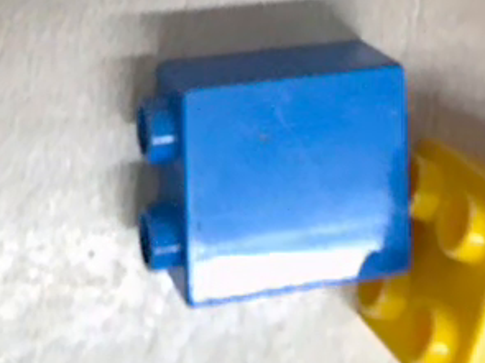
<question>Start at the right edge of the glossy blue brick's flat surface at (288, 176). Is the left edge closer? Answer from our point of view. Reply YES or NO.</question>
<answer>YES</answer>
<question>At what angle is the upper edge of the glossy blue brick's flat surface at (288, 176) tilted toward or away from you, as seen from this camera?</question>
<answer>19 degrees toward</answer>
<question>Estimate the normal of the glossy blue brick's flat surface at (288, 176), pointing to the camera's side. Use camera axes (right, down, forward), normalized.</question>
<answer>[0.30, 0.31, -0.90]</answer>
